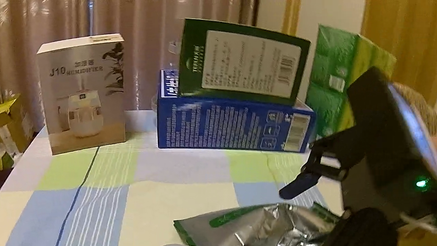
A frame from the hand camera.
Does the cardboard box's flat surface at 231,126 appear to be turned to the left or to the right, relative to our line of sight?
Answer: to the right
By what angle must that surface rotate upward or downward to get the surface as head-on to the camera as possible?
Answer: turn it upward by 24°
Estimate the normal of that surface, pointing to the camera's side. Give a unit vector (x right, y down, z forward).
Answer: x=0.21, y=0.38, z=-0.90
